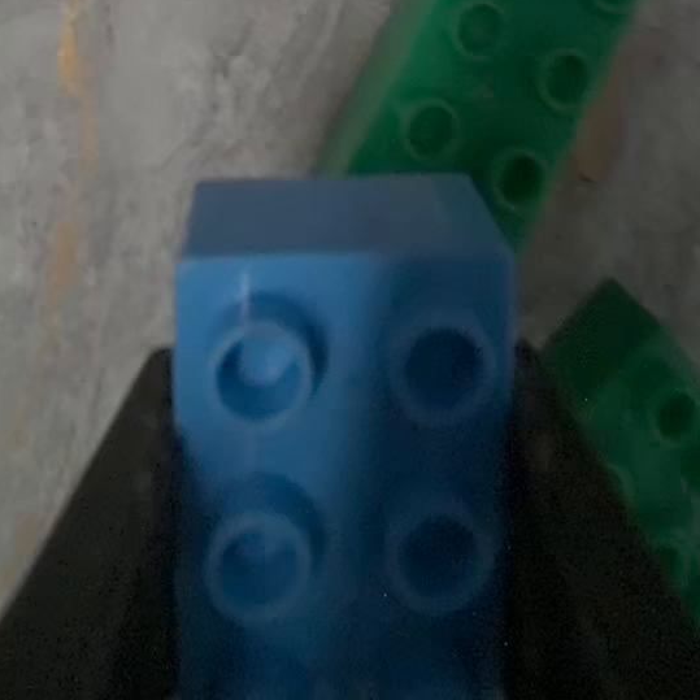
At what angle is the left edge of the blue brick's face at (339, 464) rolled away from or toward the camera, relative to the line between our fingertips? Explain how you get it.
Normal (right, down, forward): (0.11, 0.41, -0.91)
Line between the fingertips: (1.00, 0.01, 0.00)
Result: Toward the camera by 7°
